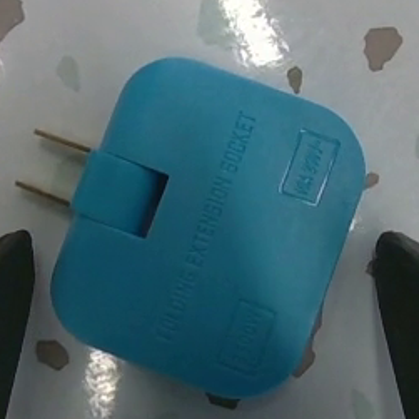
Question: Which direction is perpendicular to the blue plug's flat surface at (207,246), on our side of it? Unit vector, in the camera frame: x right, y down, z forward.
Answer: (-0.03, 0.02, -1.00)

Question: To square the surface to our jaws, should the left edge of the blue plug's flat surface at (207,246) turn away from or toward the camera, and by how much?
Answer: Turn it 2 degrees toward the camera.

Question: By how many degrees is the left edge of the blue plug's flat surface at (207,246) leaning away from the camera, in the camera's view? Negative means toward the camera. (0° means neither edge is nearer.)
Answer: 2

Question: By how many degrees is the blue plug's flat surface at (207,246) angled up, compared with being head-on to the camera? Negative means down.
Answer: -4

